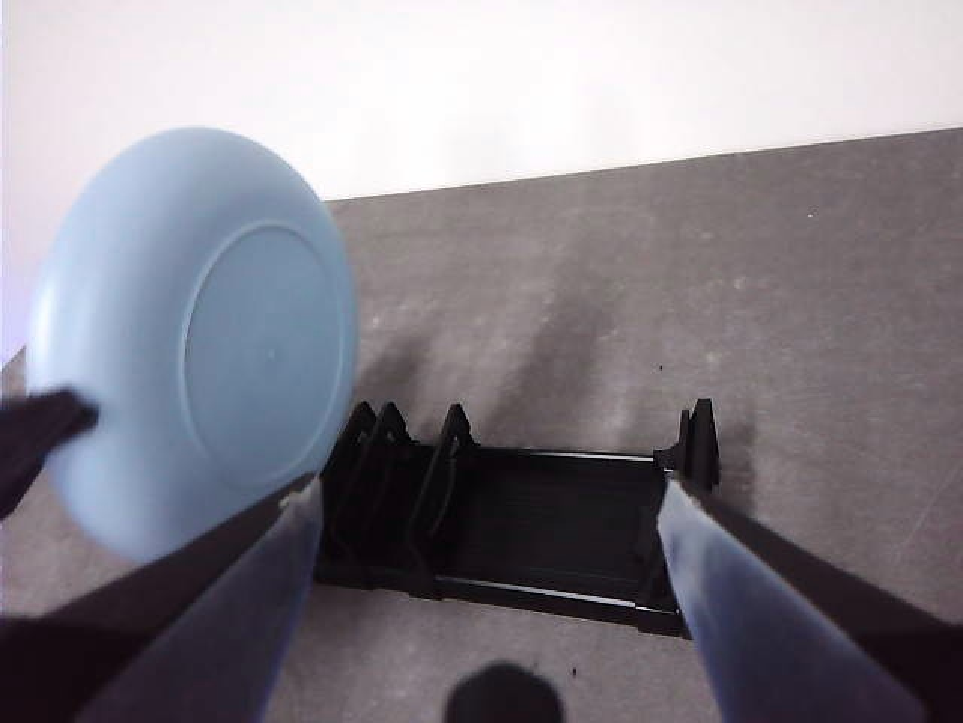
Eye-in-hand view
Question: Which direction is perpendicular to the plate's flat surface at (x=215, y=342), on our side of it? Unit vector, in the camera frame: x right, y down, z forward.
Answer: [0.89, 0.06, -0.46]

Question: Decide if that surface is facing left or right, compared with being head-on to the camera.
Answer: Right.

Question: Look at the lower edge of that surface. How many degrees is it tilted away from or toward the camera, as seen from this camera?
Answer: Away by 3°.

